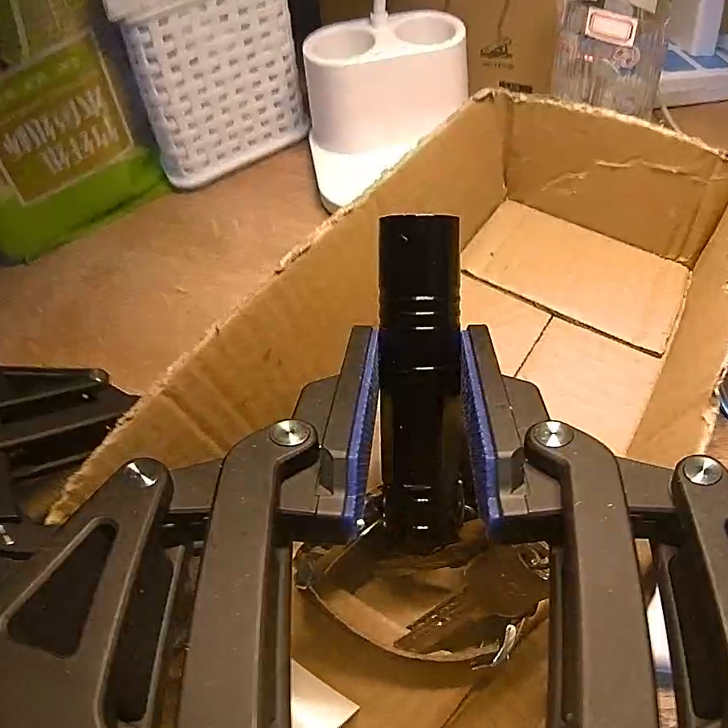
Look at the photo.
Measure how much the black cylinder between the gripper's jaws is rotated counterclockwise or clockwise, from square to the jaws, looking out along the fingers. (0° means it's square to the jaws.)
1° counterclockwise
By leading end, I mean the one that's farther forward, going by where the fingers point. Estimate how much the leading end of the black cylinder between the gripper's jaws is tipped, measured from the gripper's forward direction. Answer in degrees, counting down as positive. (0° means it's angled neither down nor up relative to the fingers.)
-68
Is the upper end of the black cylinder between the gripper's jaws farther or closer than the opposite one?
closer
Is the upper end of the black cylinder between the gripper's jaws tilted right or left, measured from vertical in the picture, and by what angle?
1° left
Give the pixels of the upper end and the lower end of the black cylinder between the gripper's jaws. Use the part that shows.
418,216 and 425,549
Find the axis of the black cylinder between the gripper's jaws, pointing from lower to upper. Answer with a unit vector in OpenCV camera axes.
[-0.03, -0.98, -0.19]
